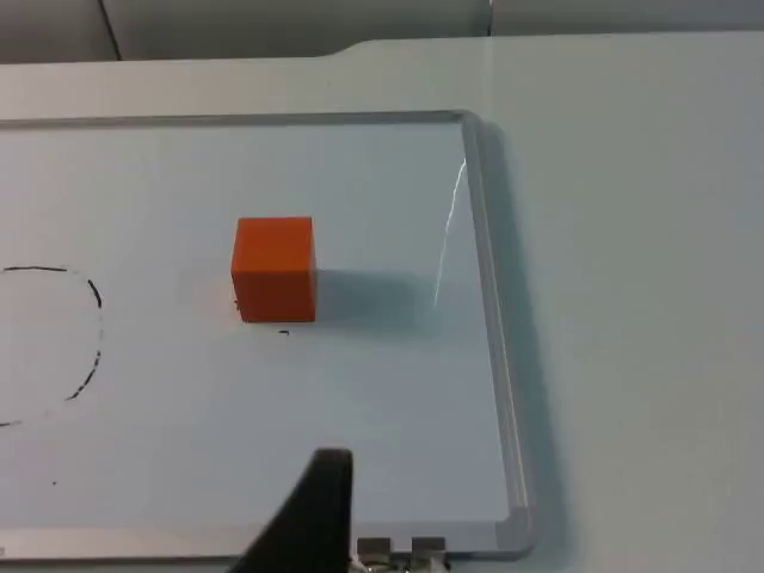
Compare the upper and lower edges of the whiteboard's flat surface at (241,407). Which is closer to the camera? the lower edge
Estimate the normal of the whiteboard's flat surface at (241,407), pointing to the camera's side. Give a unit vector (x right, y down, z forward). [-0.02, -0.67, -0.74]
